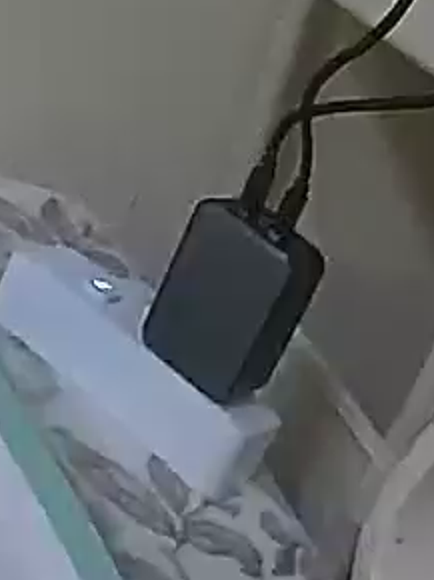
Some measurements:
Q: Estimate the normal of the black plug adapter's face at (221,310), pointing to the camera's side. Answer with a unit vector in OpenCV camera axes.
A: (-0.37, 0.15, -0.92)
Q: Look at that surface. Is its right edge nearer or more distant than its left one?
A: Nearer.
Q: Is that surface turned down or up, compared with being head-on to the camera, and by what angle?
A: 10° down.
